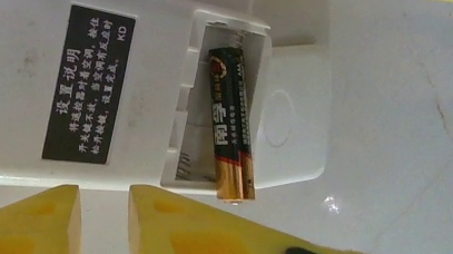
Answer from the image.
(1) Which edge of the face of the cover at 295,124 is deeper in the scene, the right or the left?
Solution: Right.
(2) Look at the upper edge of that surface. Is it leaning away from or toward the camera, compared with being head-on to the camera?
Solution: Toward.
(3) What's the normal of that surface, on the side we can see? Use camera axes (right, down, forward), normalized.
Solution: (0.54, 0.25, -0.80)
